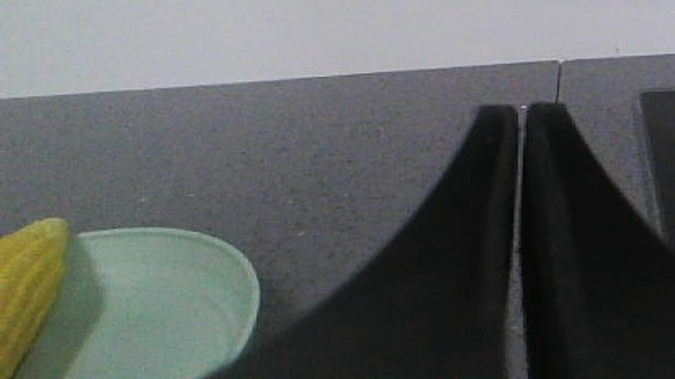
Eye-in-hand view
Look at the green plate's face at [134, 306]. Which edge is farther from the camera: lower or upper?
Upper.

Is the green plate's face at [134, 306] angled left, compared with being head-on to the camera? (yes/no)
Yes.

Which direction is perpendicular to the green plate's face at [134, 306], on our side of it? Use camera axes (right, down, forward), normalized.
x=-0.21, y=-0.83, z=-0.51

